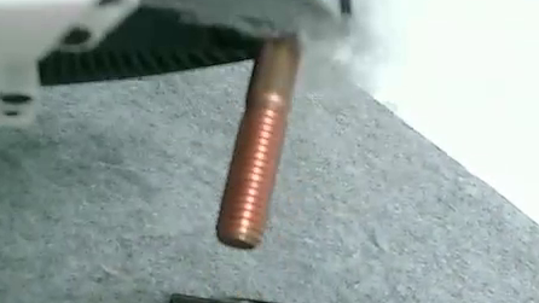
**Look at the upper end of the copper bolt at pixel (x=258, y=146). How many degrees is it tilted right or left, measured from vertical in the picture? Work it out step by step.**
Ends: upper (x=282, y=35); lower (x=237, y=247)
Result: right by 12°

